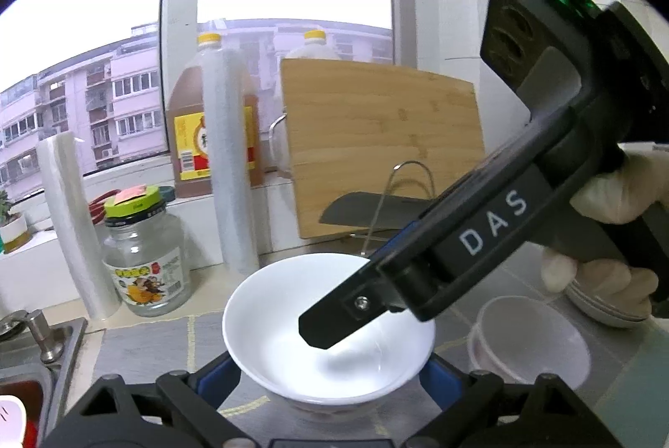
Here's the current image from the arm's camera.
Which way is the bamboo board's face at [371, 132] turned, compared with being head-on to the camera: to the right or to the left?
right
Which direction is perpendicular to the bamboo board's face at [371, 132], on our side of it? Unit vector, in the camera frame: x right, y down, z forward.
x=0.37, y=0.01, z=-0.93
